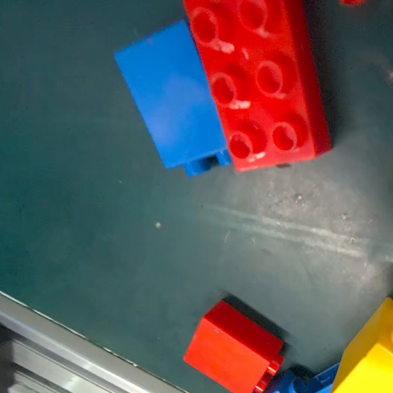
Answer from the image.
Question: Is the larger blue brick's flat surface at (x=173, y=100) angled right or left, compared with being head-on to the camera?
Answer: left

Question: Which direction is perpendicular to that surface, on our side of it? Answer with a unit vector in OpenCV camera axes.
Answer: (-0.60, 0.24, -0.77)

